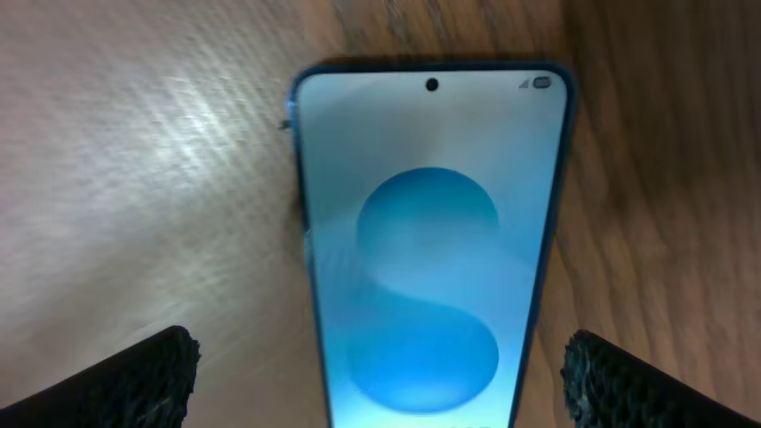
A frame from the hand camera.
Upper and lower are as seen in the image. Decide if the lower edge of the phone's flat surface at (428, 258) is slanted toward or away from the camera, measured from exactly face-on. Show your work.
Normal (right, down, forward): (0.02, 0.41, -0.91)
Result: away
